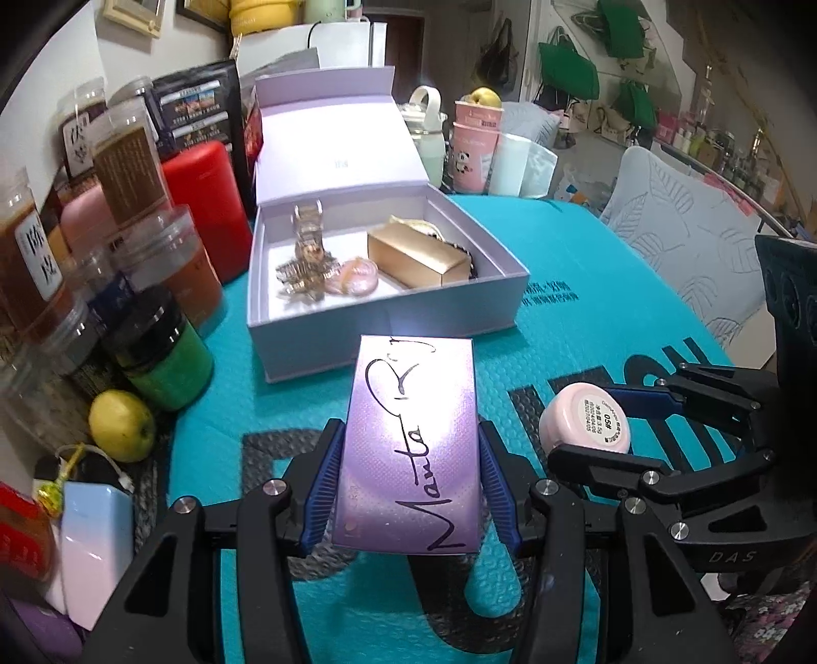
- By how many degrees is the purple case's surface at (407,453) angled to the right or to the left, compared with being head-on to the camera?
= right by 2 deg
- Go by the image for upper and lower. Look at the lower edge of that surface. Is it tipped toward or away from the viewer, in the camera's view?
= toward
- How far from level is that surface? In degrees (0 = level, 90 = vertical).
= 6 deg
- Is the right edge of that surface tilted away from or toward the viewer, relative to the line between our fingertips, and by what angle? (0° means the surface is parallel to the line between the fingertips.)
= away by 1 deg
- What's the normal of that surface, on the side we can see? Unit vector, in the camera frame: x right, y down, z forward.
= [0.03, -0.61, -0.79]
